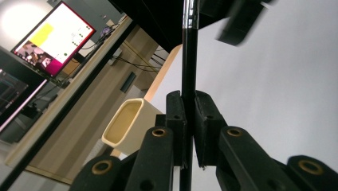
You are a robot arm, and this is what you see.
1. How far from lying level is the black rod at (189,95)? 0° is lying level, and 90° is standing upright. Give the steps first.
Ends: upper (190,0); lower (188,190)
Axis, lower to upper (right, down, forward): x=0.00, y=-0.99, z=-0.11
Up: x=-0.66, y=-0.58, z=-0.48
Result: 39°
